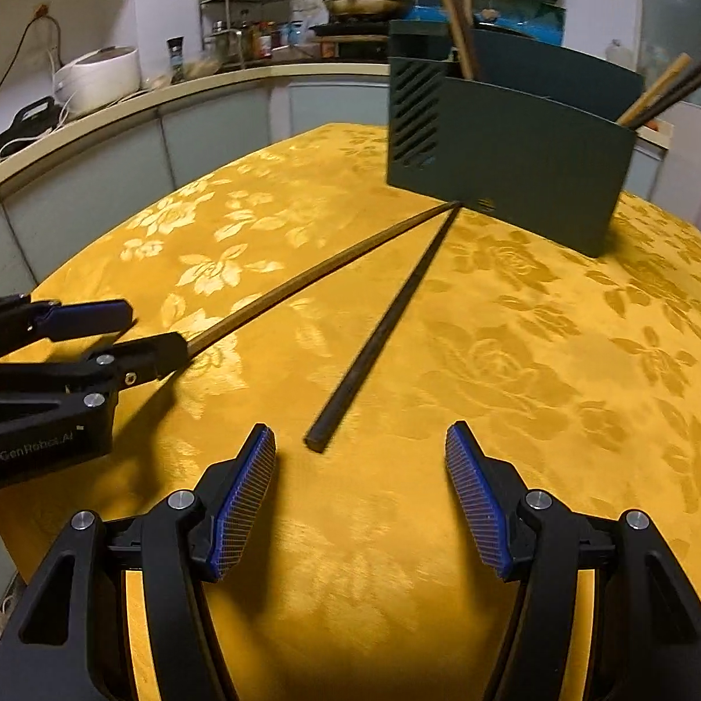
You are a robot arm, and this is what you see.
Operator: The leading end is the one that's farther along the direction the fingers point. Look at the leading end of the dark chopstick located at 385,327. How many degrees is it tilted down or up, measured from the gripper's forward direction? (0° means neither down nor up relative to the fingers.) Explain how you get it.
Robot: Ends: upper 458,205; lower 310,449
Axis, lower to upper (right, down, forward): (0.44, -0.65, 0.62)
Fingers: (0.02, -0.28, 0.96)
Result: Up by 30°
